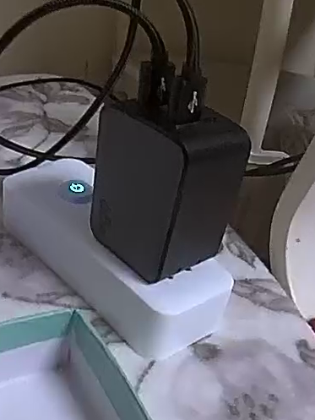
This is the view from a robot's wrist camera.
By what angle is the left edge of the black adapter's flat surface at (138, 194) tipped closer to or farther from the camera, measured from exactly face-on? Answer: Farther from the camera by 46°
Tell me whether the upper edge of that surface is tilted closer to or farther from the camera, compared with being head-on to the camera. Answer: Closer to the camera
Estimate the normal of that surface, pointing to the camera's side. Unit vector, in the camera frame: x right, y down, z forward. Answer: x=-0.67, y=0.30, z=-0.67
